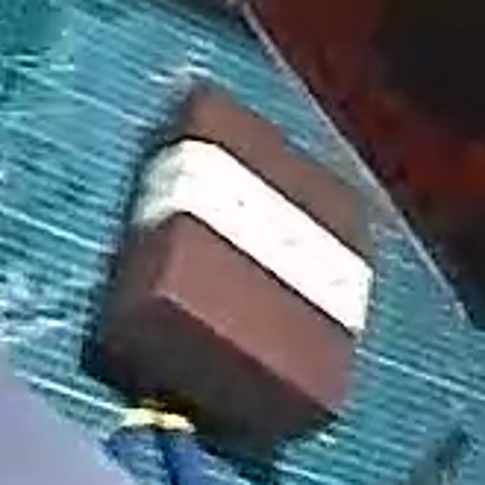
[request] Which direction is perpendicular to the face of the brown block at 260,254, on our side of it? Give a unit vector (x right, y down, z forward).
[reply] x=0.70, y=-0.34, z=-0.63
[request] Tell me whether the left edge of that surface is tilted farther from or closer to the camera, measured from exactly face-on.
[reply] Closer.
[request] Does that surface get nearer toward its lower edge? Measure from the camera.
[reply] Yes.
